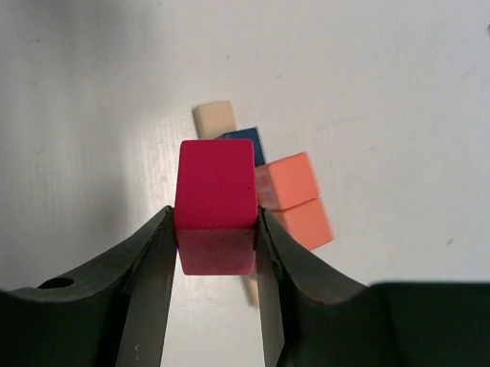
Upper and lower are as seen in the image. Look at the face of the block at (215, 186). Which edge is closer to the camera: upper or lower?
Lower
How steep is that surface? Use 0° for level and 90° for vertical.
38 degrees
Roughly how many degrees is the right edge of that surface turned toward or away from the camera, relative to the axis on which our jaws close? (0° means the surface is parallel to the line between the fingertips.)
0 degrees
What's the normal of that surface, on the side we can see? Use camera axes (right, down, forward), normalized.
(0.03, -0.59, -0.80)
